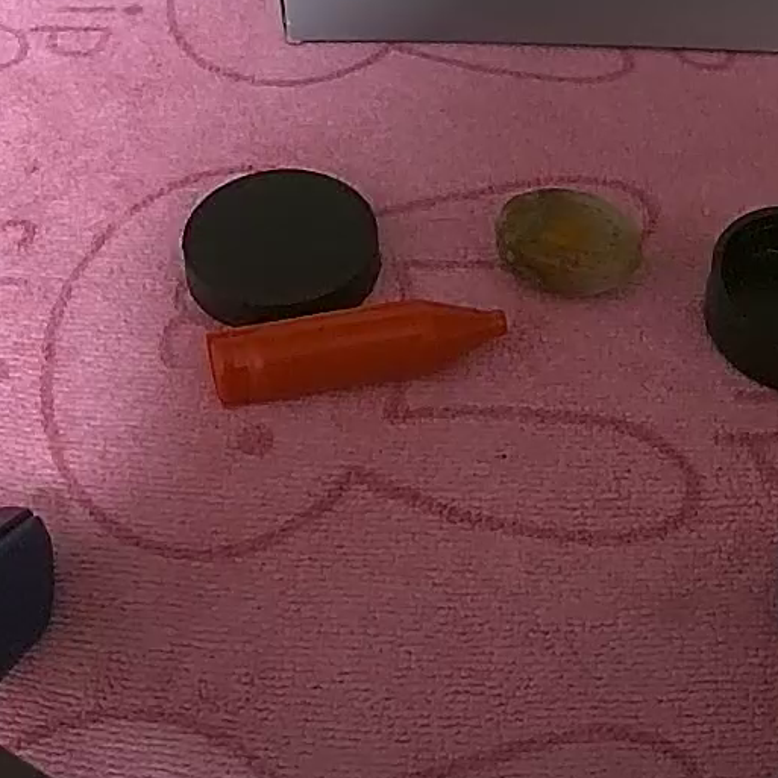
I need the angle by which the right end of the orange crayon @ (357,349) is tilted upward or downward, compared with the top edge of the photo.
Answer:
up by 10 degrees
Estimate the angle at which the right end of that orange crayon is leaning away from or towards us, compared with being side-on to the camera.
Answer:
away by 7 degrees
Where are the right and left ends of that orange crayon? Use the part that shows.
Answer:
(507,322) and (207,374)
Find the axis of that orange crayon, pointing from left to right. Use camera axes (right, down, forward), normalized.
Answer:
x=0.97, y=-0.18, z=0.14
